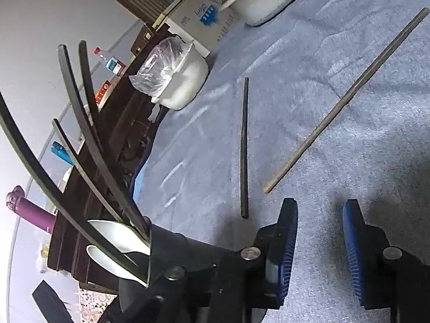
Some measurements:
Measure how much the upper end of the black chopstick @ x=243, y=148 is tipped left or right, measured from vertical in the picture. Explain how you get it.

Ends: upper x=246, y=77; lower x=244, y=219
Result: 1° right.

